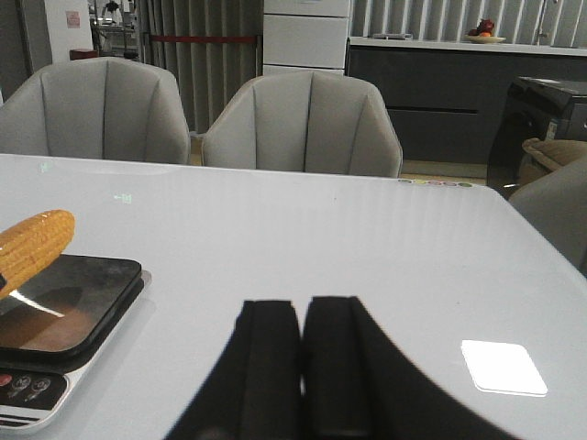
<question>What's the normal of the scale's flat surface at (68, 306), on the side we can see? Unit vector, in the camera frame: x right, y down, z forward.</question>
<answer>(0.03, -0.91, -0.41)</answer>
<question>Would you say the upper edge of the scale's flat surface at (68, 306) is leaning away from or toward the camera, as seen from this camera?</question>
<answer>away from the camera</answer>
